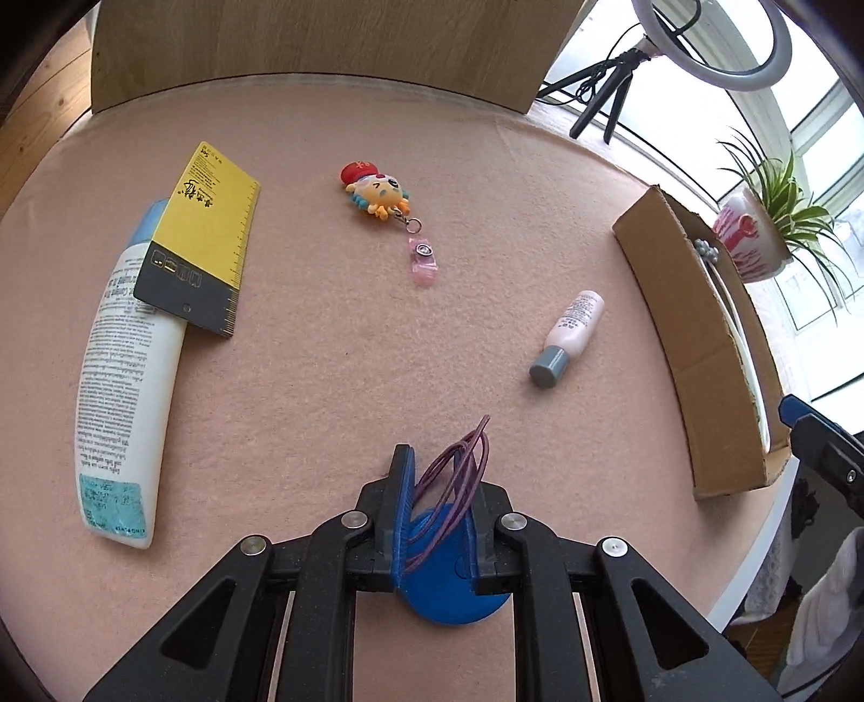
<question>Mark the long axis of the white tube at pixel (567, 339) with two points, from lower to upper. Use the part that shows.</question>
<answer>(536, 385) and (596, 293)</answer>
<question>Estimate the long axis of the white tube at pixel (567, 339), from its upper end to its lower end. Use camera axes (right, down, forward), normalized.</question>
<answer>x=-0.64, y=0.63, z=-0.44</answer>
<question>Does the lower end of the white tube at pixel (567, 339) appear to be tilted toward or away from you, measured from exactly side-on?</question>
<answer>Toward me.</answer>
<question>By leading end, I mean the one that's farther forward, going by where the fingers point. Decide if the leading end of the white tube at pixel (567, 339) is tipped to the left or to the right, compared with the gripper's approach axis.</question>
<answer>To the right.</answer>
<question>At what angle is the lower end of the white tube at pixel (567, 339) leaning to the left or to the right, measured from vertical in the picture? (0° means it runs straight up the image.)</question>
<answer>33 degrees to the left.</answer>
